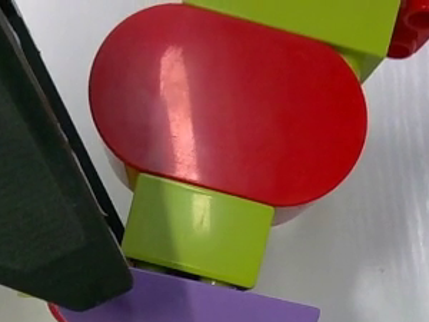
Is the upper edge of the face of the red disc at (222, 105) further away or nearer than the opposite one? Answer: Further away
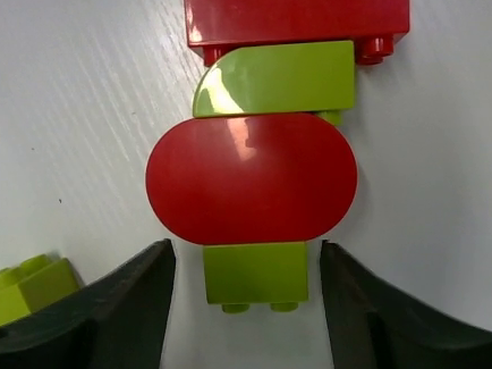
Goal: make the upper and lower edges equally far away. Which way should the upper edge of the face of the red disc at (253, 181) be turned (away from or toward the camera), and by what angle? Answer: Turn it away from the camera by 5 deg
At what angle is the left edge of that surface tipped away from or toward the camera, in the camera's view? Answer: Away from the camera by 4 deg
